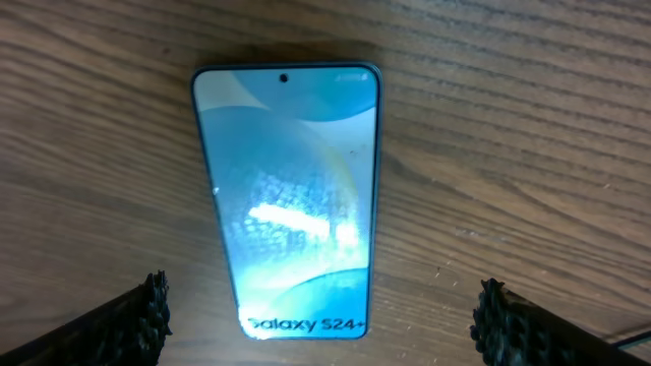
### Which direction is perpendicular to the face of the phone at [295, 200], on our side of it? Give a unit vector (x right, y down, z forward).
(-0.02, 0.47, -0.88)

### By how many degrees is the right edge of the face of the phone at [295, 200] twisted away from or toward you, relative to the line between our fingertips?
toward by 1 degree

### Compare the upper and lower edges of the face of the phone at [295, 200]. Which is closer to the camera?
upper

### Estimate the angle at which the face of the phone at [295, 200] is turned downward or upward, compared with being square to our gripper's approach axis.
down by 2 degrees

